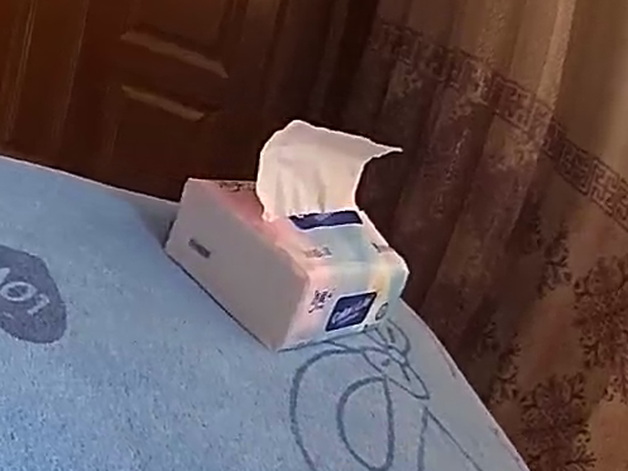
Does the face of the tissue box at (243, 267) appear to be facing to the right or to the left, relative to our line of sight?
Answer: left
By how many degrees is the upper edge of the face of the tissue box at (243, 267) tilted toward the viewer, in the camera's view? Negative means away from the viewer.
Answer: 2
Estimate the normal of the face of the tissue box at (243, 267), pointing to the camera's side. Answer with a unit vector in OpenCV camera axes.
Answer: [-0.51, 0.00, -0.86]
